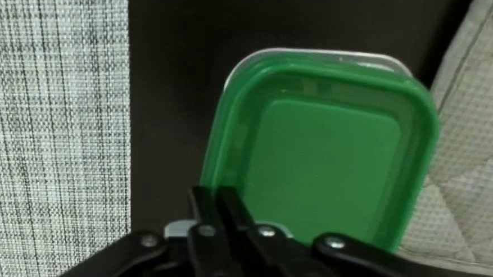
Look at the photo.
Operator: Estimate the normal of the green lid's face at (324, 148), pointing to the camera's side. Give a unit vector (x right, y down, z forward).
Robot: [0.26, 0.27, -0.93]
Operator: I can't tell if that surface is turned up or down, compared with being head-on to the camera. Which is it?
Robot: Down
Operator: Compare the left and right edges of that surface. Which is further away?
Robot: Right
